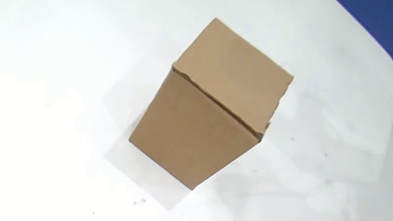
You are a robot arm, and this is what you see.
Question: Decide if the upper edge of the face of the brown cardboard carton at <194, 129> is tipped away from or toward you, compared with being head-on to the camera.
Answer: toward

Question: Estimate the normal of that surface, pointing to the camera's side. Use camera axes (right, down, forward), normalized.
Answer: x=-0.33, y=0.52, z=-0.79

